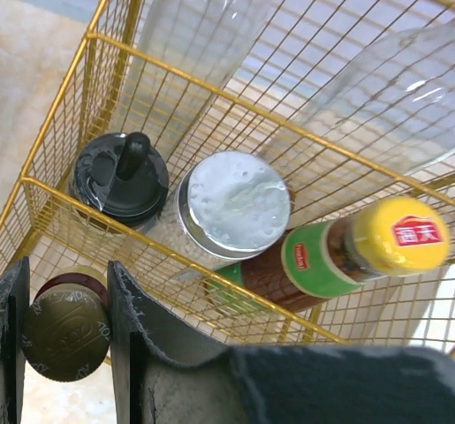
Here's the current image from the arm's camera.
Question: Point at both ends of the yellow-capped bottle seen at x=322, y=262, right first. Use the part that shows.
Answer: x=447, y=227 and x=224, y=289

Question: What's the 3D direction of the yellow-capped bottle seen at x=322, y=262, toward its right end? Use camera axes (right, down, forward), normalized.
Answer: (0.49, -0.33, -0.81)

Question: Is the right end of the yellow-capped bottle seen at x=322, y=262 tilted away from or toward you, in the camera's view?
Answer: Toward

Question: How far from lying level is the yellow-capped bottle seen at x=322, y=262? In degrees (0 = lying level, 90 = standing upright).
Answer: 82 deg

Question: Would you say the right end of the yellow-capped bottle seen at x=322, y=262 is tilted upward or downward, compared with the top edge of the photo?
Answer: Up

